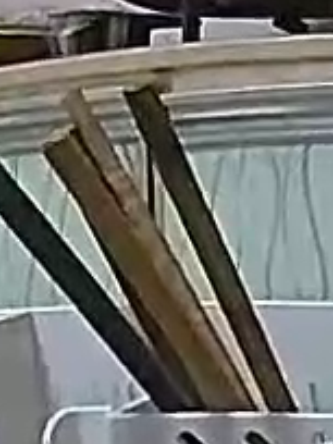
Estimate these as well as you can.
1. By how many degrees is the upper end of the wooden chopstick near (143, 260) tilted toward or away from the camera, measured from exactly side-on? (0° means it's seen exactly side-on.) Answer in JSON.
{"direction": "toward", "degrees": 27}
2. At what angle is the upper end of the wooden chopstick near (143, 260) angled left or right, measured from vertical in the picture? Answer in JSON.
{"direction": "left", "degrees": 31}
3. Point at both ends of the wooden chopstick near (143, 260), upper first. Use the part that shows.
(51, 109) and (232, 413)
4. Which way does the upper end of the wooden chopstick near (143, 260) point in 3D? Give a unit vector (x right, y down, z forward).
(-0.43, -0.79, -0.44)
